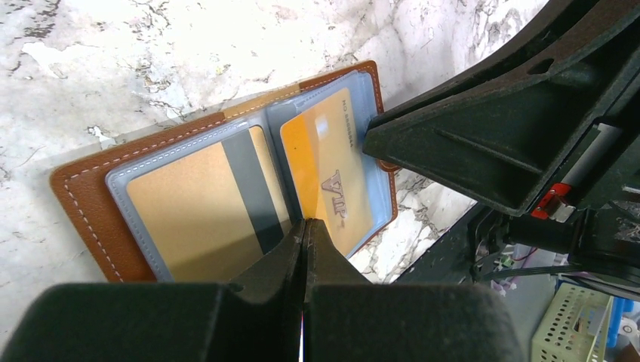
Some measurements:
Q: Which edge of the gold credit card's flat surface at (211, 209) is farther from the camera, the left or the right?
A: Right.
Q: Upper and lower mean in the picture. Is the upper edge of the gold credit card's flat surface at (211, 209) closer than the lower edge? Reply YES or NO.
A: YES
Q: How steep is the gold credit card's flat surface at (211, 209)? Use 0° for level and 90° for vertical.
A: 1 degree.
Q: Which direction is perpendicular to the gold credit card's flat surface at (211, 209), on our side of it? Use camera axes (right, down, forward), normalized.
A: [0.68, 0.15, -0.72]
